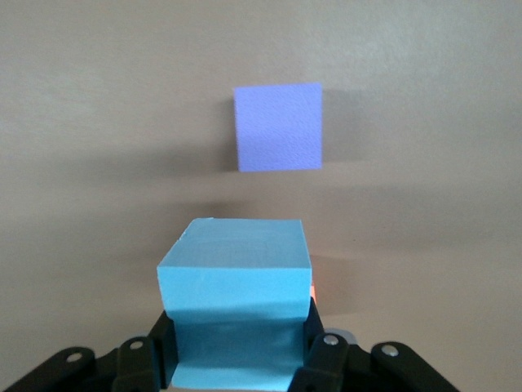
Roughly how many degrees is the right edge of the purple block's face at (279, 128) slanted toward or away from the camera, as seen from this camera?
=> 0 degrees.
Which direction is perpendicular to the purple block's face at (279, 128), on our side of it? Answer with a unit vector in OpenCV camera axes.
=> [-0.06, 0.31, -0.95]
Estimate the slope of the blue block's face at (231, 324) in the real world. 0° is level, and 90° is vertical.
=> 1 degree.
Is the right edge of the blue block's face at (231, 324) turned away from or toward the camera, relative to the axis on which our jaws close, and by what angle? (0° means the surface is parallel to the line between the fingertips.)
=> Toward the camera by 3 degrees.
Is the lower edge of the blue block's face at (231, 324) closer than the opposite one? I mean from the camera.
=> No.
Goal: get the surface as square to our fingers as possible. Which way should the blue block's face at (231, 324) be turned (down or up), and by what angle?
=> Turn it up by 10 degrees.
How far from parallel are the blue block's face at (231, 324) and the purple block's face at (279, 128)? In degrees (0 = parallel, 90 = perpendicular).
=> 2 degrees.
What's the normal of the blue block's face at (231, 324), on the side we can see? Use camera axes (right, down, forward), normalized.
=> [-0.04, 0.28, -0.96]
